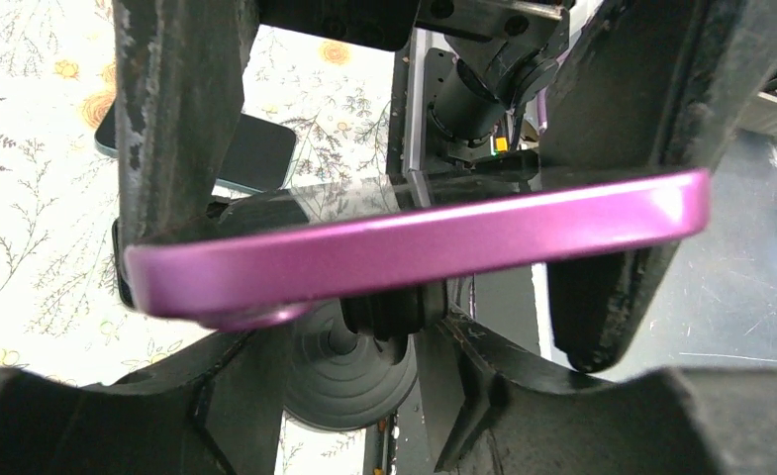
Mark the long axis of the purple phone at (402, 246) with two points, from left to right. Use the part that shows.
(129, 294) and (711, 191)
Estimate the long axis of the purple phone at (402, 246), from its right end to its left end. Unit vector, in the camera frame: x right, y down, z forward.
(-0.97, 0.17, -0.16)
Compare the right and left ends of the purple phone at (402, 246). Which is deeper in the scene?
the right end
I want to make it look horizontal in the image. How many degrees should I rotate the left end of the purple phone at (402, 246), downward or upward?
turn it 10° upward
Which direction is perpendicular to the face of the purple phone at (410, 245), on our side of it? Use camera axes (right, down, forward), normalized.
(0.19, 0.18, -0.96)
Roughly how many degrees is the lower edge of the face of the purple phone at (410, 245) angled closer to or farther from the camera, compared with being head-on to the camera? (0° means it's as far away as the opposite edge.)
12° farther from the camera
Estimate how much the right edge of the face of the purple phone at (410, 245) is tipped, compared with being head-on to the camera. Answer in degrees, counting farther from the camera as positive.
14
